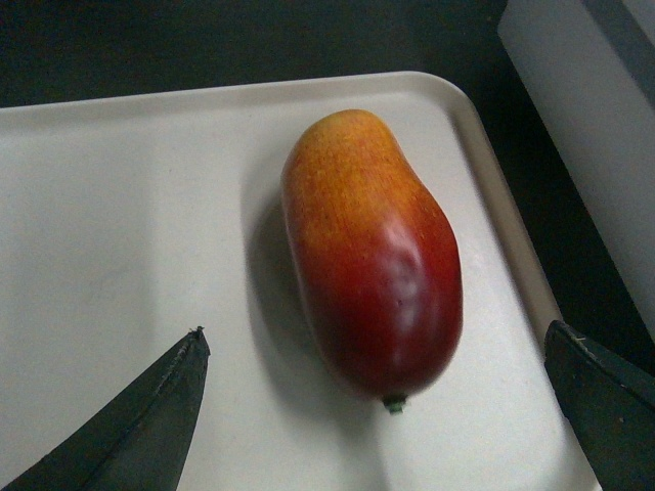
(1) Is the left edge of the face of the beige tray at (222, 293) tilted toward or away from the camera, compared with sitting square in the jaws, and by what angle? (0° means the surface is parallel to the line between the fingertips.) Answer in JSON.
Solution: {"direction": "toward", "degrees": 3}
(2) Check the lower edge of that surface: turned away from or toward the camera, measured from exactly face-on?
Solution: toward
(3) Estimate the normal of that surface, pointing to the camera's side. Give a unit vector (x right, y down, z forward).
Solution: x=0.01, y=-0.42, z=-0.91
